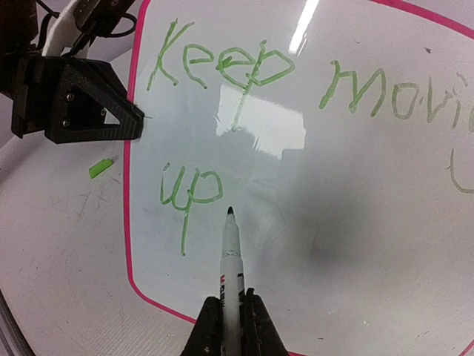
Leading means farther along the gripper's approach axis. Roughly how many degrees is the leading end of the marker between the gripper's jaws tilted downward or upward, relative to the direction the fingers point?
3 deg up
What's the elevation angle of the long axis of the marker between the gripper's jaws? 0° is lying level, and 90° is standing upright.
24 deg
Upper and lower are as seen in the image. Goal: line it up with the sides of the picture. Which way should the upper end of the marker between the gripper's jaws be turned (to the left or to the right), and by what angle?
turn it 1 deg right
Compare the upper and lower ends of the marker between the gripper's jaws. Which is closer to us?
lower
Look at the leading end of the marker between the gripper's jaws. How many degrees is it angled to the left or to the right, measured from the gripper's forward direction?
1 deg left
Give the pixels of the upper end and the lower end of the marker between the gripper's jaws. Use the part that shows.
(230, 207) and (233, 355)
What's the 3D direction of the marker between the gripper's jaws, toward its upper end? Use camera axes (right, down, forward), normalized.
(-0.03, -0.50, 0.87)
